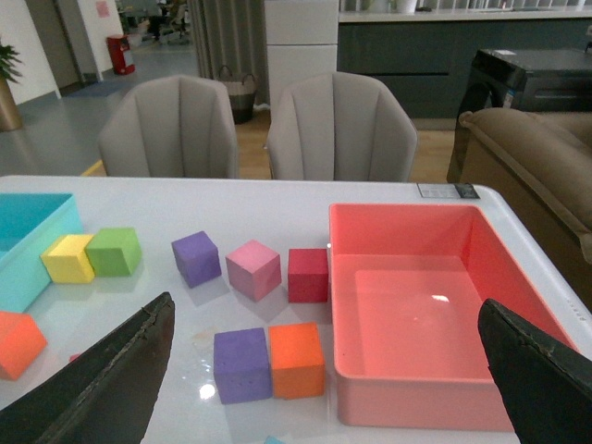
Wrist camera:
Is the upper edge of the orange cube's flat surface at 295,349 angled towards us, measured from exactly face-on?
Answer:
No
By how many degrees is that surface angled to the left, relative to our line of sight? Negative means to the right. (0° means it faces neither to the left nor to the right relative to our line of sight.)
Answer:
3
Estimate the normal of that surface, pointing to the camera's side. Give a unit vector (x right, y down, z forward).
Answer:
(-0.04, -0.82, -0.57)
